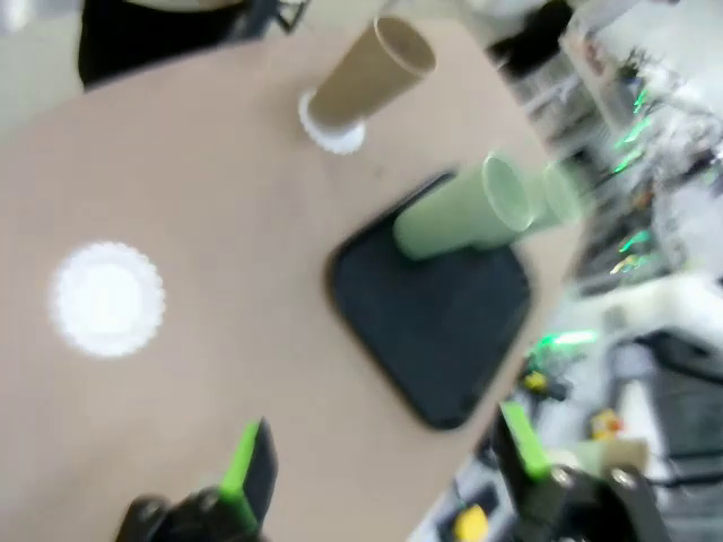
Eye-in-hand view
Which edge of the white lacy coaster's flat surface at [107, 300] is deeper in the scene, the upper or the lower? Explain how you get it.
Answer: Normal (right, down, forward): [0.56, -0.27, -0.79]
Result: the upper edge
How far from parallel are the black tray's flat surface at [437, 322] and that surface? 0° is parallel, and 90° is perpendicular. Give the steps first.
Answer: Normal (right, down, forward): [0.56, -0.28, -0.78]
Other normal: [0.56, -0.27, -0.79]
Result: 1 degree
